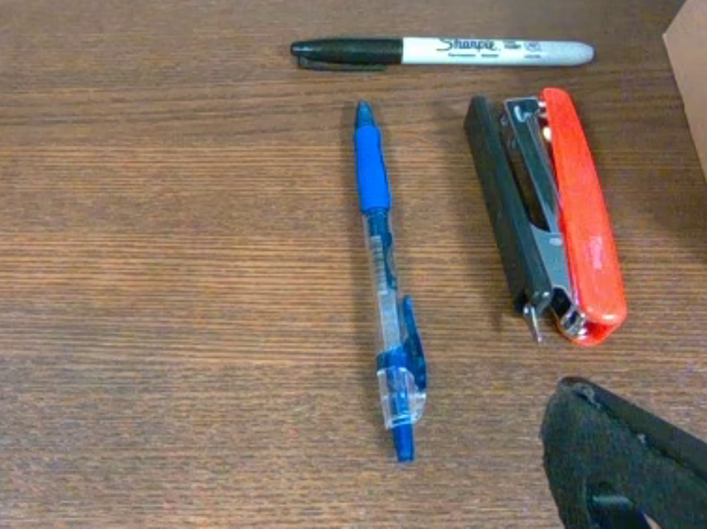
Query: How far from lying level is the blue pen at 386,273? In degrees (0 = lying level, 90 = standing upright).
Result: 1°.
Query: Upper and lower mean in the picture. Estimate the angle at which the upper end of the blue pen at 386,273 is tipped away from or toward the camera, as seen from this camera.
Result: Away by 26°.
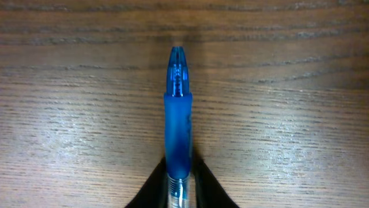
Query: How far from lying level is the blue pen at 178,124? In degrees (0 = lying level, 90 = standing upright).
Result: 6°.
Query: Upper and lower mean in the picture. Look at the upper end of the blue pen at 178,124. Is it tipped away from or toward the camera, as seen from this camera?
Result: Toward.
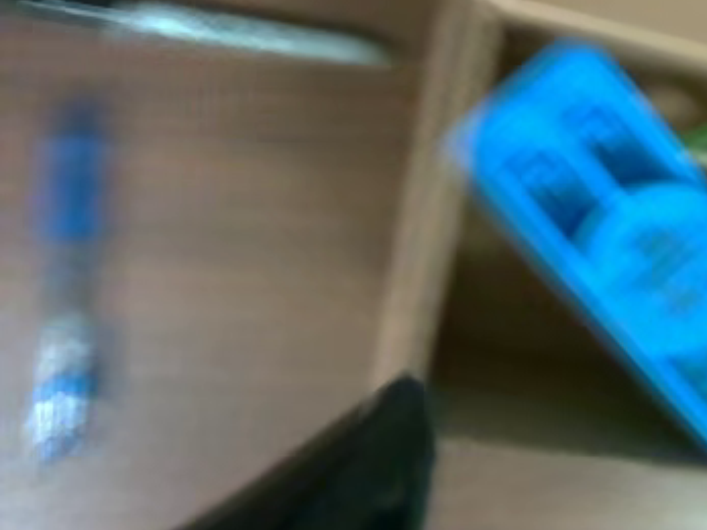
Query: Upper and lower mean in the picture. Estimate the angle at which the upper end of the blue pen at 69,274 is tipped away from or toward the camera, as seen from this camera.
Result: Toward by 12°.
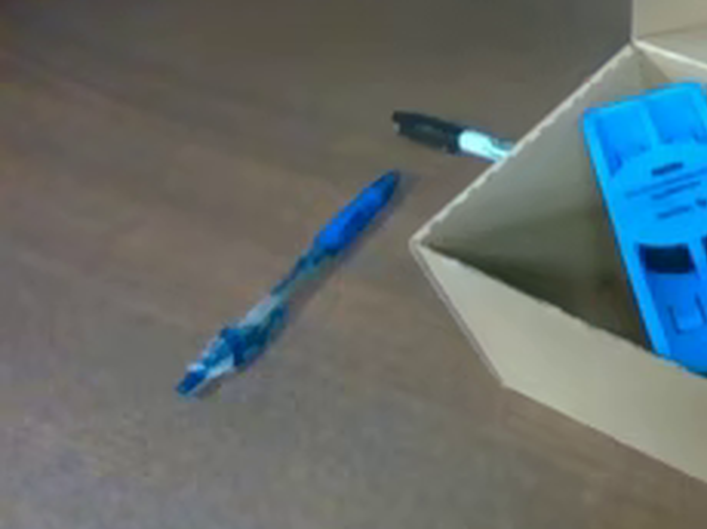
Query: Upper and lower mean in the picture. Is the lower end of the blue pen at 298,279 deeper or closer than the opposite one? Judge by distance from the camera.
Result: Closer.
